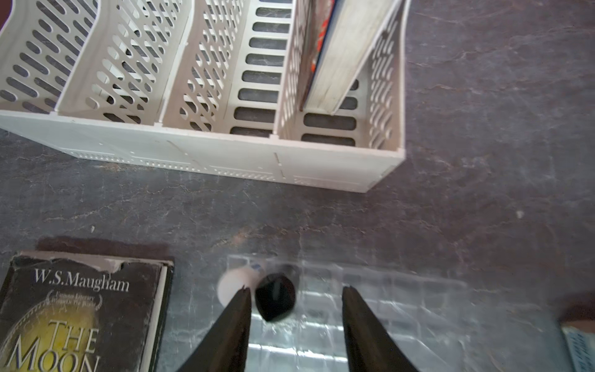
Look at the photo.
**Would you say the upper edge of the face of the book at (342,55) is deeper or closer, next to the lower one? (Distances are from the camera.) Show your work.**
Normal (right, down, forward): (-0.11, 0.96, -0.24)
Result: Closer

